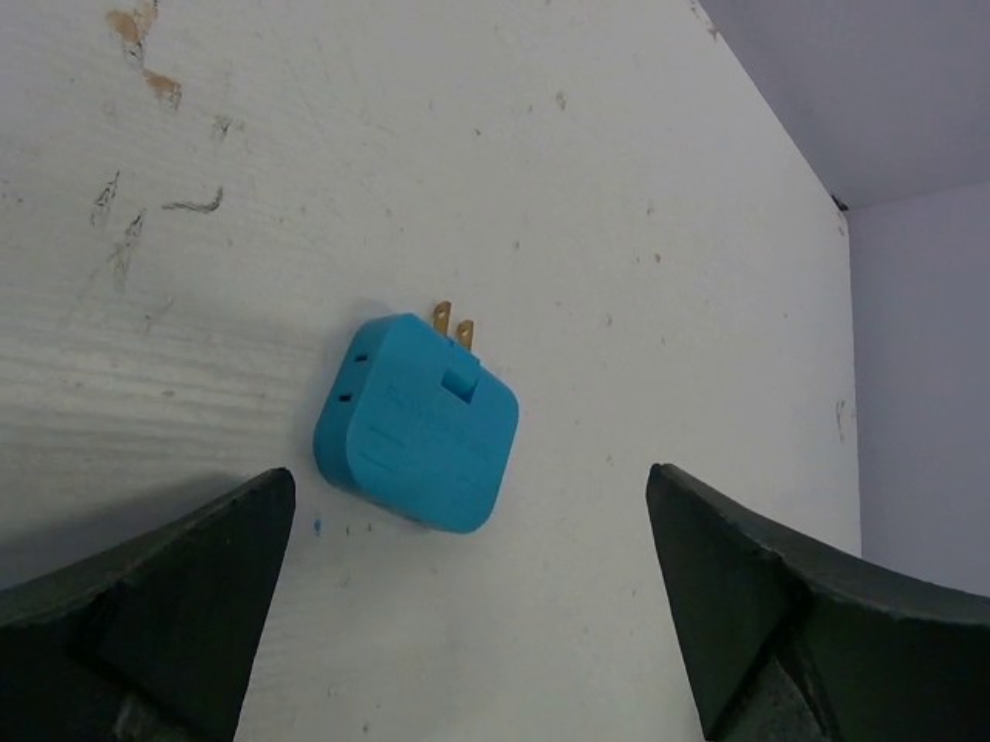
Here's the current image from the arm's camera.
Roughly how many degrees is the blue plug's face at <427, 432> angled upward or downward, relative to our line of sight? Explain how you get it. Normal (right, down, forward): [0.75, -0.07, -0.66]
Result: 0°.
